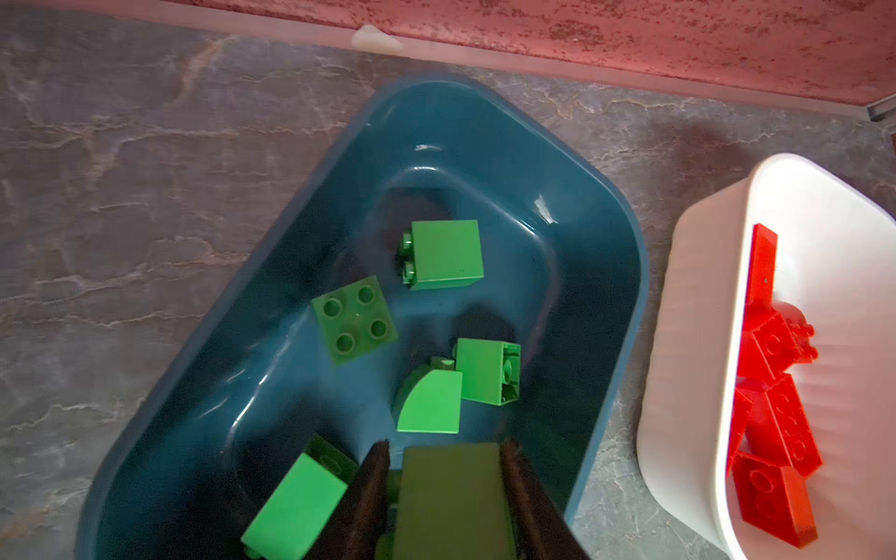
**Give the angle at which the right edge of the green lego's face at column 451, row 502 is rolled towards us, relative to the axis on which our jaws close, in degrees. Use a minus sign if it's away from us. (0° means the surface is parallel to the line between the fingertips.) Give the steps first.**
Normal (right, down, forward): [-0.08, -0.83, -0.54]
Line between the fingertips: [1.00, 0.00, 0.02]
Result: 5

